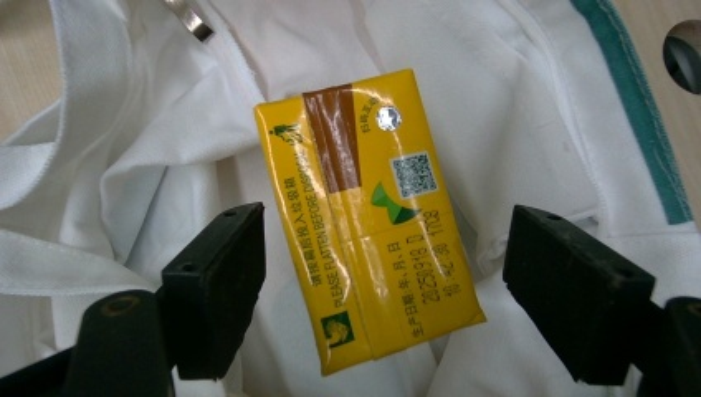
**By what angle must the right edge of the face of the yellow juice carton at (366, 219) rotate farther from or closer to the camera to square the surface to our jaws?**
Turn it closer to the camera by 6 degrees.

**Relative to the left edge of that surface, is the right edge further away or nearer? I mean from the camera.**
Further away.

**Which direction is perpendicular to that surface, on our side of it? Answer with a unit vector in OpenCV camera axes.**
[0.12, -0.10, -0.99]

